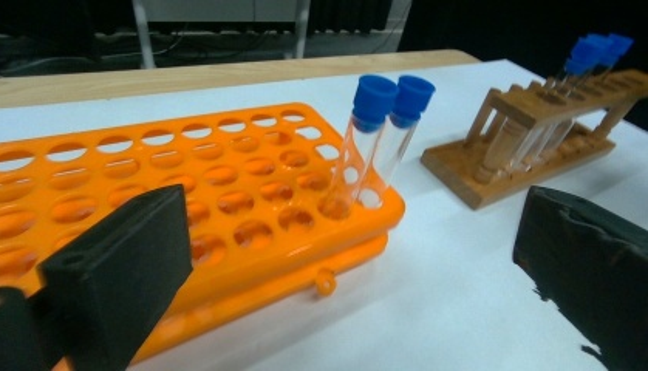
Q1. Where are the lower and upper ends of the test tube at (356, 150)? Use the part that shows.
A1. (334, 219) and (380, 76)

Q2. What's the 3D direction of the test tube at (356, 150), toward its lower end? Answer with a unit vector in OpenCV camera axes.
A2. (-0.18, 0.68, 0.71)

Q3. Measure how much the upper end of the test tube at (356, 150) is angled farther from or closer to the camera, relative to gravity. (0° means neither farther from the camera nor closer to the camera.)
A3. 4° closer

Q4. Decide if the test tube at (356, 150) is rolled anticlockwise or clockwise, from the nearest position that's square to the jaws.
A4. clockwise

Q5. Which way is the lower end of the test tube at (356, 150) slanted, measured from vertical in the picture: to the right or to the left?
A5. left

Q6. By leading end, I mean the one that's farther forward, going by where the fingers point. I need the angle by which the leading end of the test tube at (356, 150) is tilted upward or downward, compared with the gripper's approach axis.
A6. 61° down

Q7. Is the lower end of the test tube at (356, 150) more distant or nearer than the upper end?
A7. more distant

